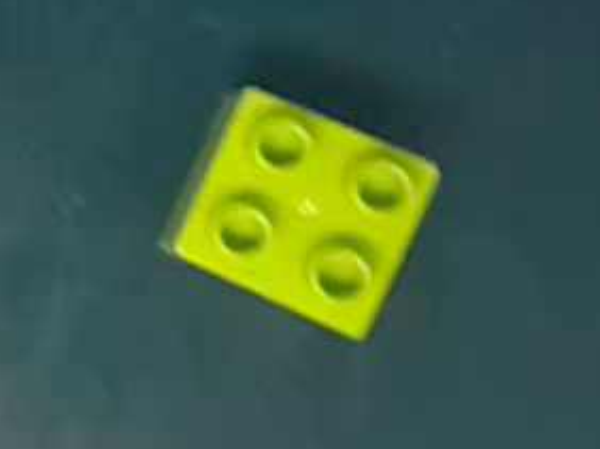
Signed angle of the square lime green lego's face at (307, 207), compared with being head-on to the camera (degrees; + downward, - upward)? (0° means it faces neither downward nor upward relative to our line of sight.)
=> -1
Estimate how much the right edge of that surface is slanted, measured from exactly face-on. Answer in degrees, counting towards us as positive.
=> -13
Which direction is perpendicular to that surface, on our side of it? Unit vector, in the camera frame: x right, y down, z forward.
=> [0.22, -0.01, -0.98]
